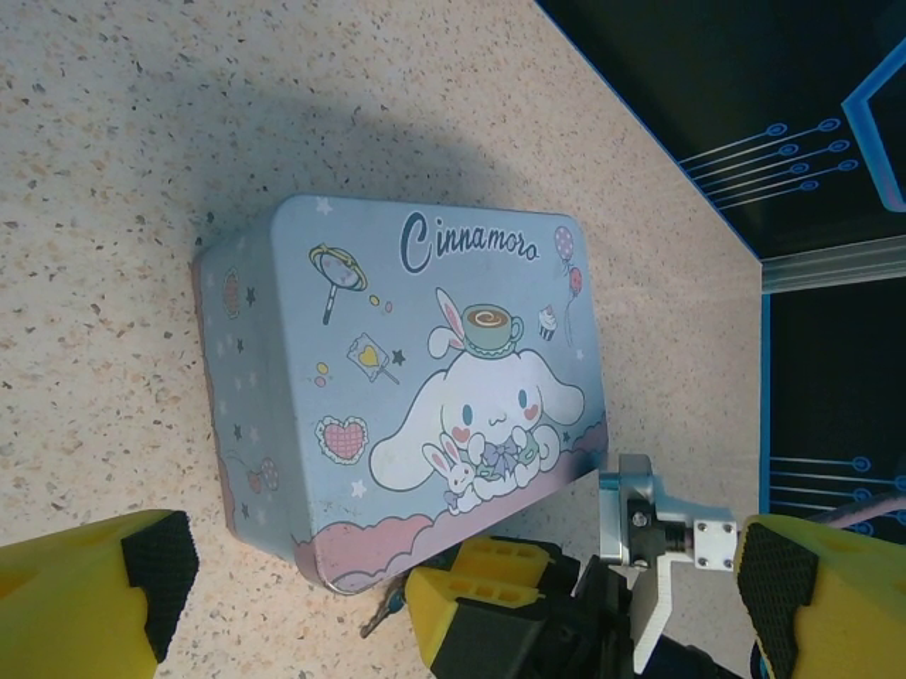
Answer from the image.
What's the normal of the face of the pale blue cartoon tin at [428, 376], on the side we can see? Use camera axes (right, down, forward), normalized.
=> (0.69, -0.07, -0.72)
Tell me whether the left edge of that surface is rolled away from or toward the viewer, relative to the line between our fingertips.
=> toward
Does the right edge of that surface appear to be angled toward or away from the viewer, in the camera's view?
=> away
